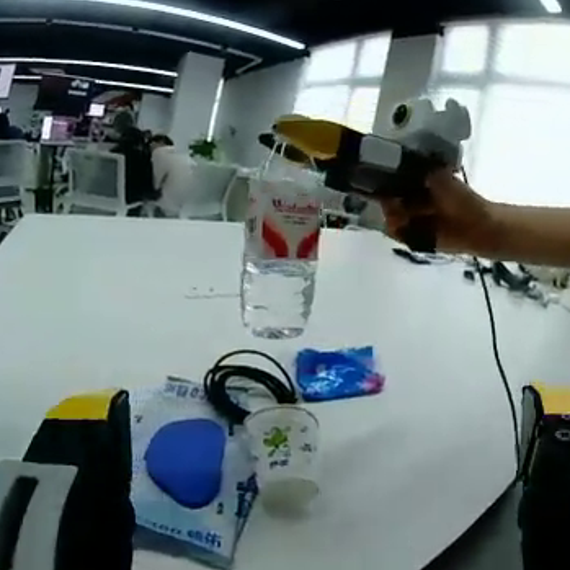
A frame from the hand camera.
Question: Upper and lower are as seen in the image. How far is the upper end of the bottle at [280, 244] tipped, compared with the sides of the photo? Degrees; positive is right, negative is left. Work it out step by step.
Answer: Ends: upper [292, 151]; lower [271, 337]
Result: 7

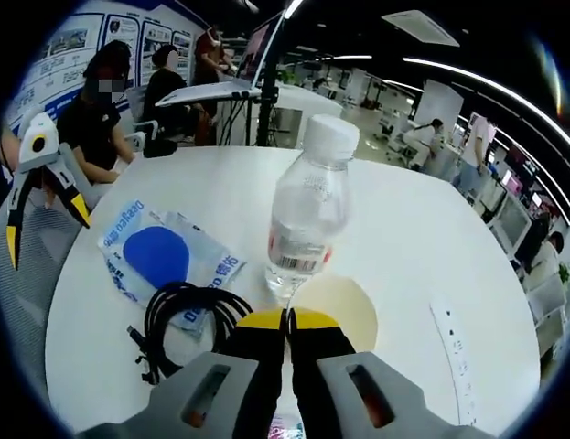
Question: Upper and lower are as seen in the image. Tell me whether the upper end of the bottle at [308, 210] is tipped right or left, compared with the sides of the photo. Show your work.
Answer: Ends: upper [336, 117]; lower [277, 303]
Result: right

